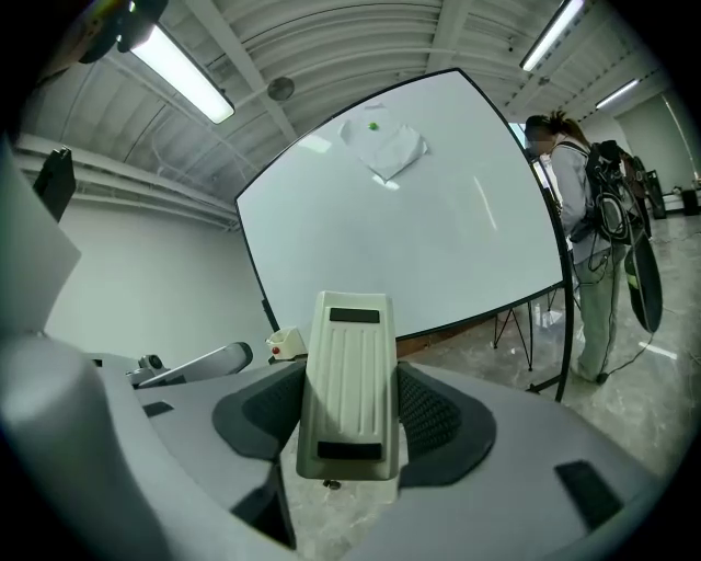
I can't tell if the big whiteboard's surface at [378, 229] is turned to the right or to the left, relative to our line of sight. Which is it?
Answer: to the left
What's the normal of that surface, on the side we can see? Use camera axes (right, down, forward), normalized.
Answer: [-0.34, 0.17, -0.92]
